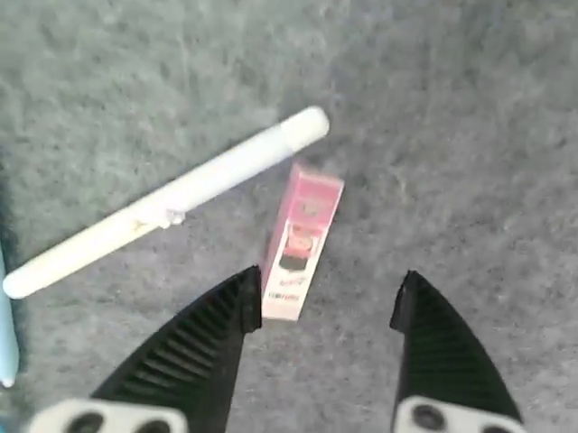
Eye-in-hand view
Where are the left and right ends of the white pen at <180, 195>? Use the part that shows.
<4, 290> and <327, 117>
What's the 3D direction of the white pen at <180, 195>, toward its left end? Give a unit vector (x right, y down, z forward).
(-0.88, 0.45, 0.14)
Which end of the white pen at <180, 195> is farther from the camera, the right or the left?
left
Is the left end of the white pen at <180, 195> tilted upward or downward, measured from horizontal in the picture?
down
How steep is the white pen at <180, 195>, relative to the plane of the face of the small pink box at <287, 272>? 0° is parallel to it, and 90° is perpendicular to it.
2°
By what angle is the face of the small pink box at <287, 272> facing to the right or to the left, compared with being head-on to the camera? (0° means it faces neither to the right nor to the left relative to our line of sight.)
5° right
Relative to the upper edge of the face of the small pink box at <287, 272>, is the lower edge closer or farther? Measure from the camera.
farther
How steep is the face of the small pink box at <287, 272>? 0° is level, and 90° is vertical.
10°
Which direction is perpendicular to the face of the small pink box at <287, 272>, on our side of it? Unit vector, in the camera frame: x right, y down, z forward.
(0.07, 0.49, -0.87)
